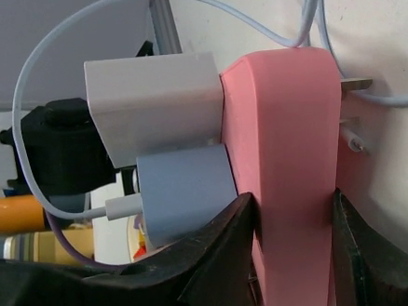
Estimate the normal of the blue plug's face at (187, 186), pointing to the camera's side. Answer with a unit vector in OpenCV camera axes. (-0.13, -0.46, -0.88)
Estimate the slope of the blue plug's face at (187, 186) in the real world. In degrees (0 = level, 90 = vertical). 72°.
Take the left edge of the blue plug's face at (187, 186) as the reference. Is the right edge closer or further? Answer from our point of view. Closer.
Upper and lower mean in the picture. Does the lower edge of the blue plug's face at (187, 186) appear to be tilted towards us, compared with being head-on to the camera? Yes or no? Yes.
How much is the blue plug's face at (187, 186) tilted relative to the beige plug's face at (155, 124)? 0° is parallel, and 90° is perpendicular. 84°.
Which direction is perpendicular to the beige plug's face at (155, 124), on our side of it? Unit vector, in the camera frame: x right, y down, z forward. (0.19, 0.80, -0.57)
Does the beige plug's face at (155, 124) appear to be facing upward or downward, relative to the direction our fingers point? Downward.
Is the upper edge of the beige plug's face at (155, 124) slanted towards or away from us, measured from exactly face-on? Towards us.
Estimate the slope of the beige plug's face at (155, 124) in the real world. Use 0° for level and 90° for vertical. 90°.
